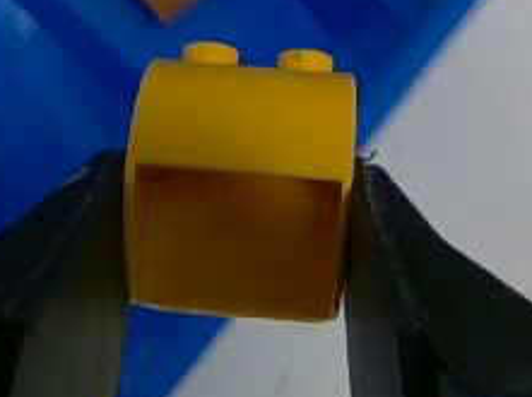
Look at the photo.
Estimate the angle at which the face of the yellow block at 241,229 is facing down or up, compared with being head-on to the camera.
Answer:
down by 24°
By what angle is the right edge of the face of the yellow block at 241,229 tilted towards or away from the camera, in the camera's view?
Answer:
towards the camera by 5°
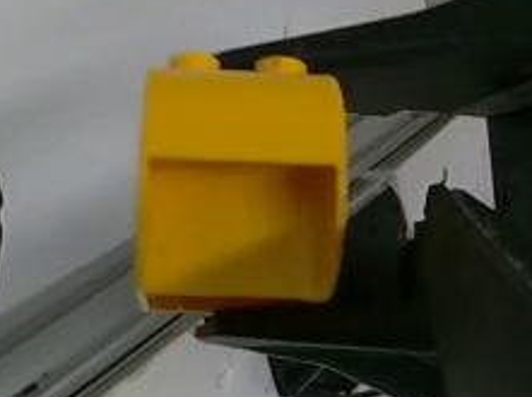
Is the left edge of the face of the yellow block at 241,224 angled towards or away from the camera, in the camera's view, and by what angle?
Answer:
towards the camera by 4°
